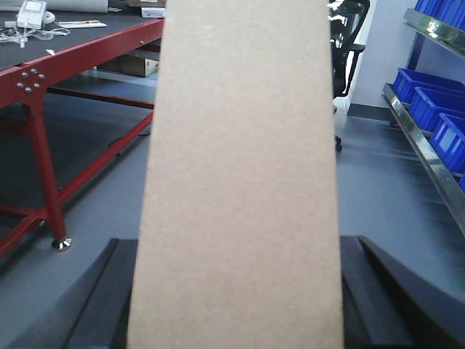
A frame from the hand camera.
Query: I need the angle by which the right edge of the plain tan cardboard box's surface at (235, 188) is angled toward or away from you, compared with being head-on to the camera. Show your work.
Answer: Normal (right, down, forward): (0.03, -0.19, -0.98)
Result: Away by 2°
